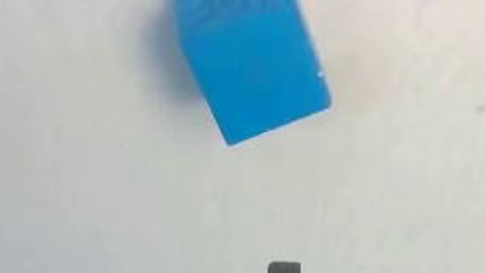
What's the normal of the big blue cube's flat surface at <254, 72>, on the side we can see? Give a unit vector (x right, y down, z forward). [0.03, 0.47, -0.88]
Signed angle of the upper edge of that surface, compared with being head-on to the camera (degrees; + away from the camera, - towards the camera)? -25
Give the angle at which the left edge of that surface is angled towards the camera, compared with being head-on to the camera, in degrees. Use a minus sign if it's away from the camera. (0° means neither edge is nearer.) 2
